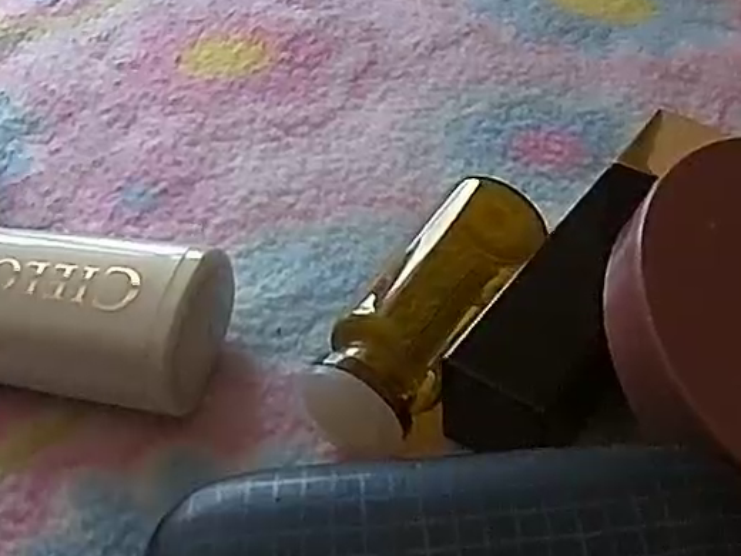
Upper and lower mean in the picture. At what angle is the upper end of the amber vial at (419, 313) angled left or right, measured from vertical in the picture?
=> Right by 35 degrees
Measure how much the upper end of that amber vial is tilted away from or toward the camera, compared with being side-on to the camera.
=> Away from the camera by 30 degrees
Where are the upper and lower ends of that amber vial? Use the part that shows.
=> (510, 185) and (330, 442)
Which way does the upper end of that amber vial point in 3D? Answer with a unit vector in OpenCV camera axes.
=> [0.52, -0.69, 0.50]
